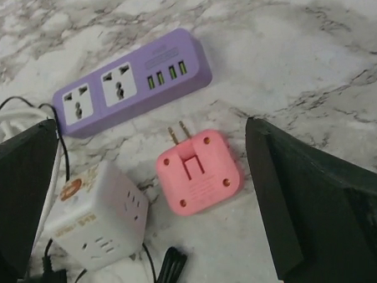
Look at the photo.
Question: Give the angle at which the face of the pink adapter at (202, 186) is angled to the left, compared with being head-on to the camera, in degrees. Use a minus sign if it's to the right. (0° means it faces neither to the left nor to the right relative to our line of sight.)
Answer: 20

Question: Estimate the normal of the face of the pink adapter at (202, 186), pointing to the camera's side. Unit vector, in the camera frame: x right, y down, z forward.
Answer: (-0.38, -0.09, -0.92)

